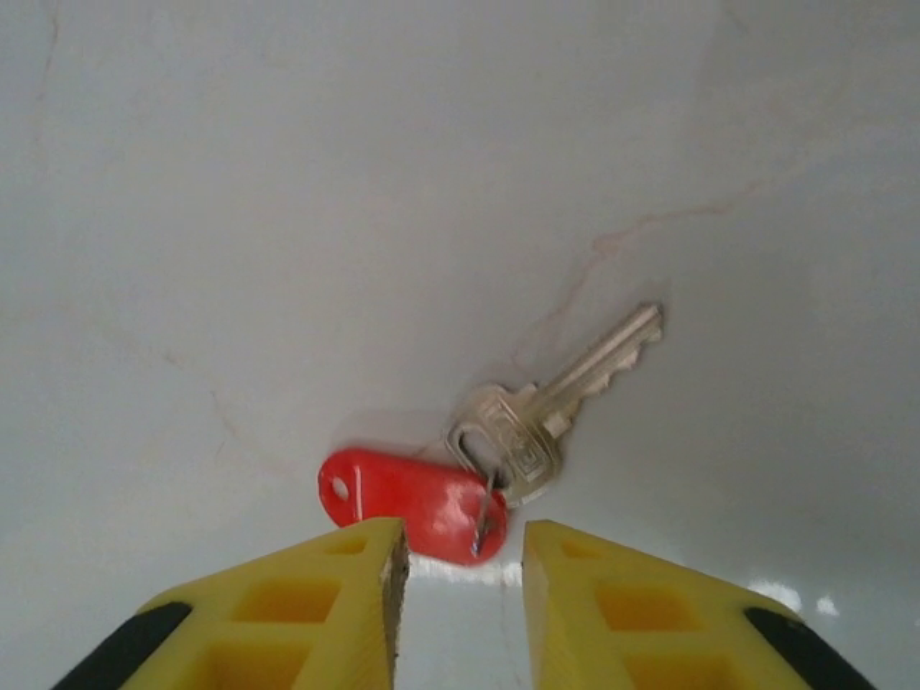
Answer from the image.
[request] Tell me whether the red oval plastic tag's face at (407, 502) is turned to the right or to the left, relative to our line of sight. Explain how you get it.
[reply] Normal (right, down, forward): x=-0.39, y=0.12, z=-0.91
Result: left
